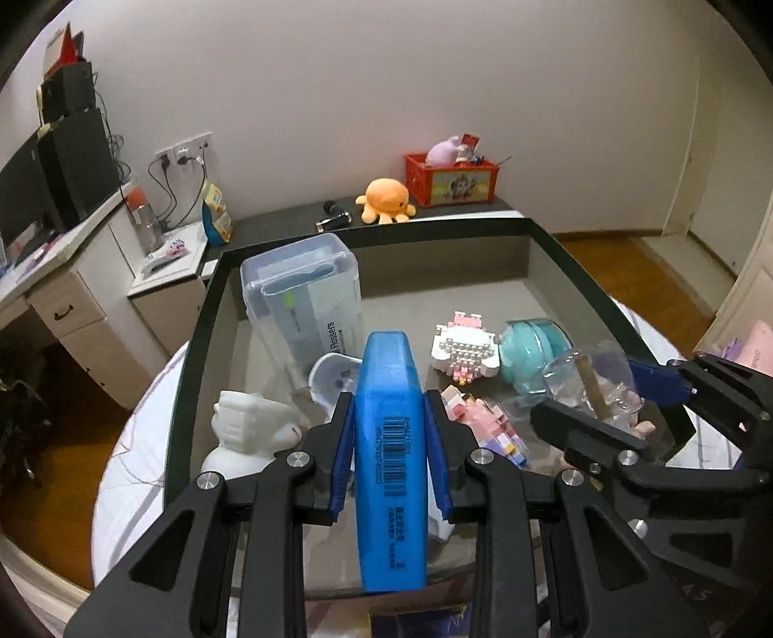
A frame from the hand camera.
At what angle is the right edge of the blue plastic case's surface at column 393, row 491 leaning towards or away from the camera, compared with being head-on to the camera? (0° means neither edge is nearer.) Away by 5 degrees.
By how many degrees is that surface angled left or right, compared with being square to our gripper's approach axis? Right by 3 degrees.
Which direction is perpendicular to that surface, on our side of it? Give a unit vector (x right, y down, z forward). x=0.06, y=-0.49, z=-0.87
